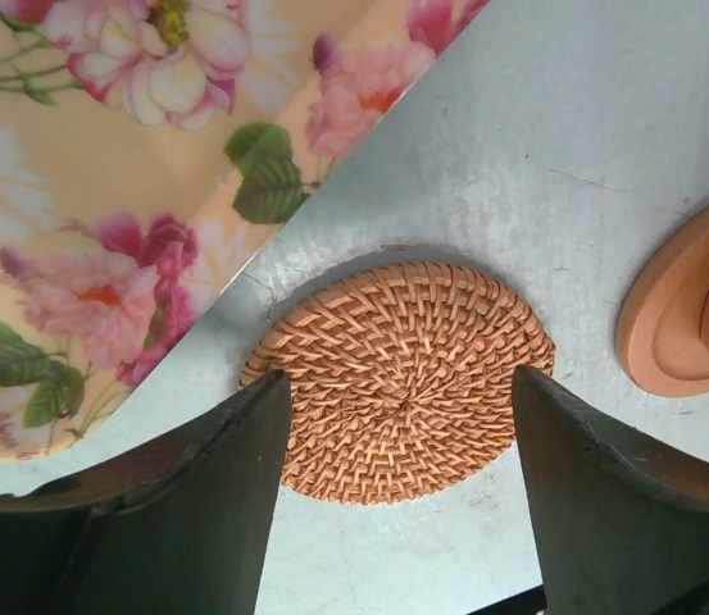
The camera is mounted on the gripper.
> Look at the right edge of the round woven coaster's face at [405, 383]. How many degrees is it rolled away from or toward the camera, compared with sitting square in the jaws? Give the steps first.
Normal (right, down, forward): [0.19, 0.57, -0.80]
Line between the fingertips: [1.00, 0.00, -0.08]
Result: away from the camera by 15°
